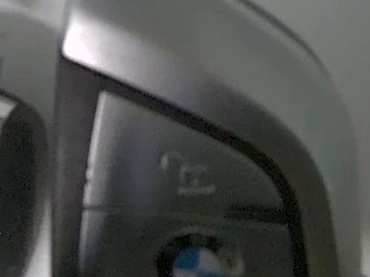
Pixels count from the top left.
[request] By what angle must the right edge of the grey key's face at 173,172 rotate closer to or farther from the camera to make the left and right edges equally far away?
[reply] Turn it closer to the camera by 4°.
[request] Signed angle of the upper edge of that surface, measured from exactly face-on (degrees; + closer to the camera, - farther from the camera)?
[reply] 16
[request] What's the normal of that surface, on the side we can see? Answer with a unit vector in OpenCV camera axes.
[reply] (0.09, 0.23, -0.97)
